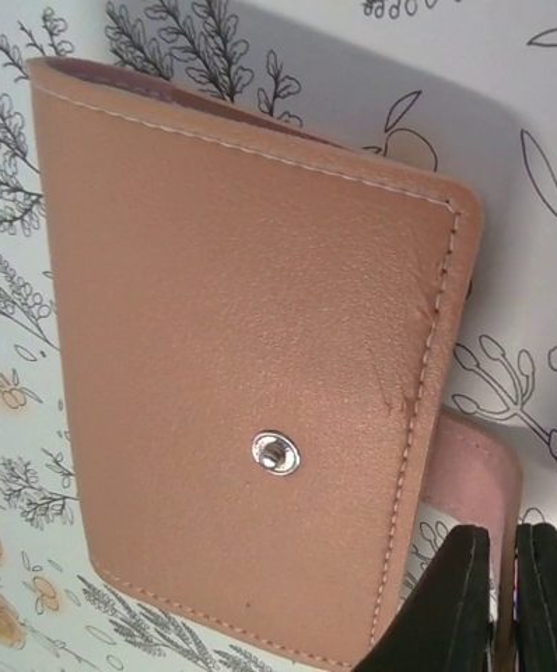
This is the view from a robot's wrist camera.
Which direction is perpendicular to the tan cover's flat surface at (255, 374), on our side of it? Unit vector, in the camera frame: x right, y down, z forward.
[-0.53, 0.38, -0.76]
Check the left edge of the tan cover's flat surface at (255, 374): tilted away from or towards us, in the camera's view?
away
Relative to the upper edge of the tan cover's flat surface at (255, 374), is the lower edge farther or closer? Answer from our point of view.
farther
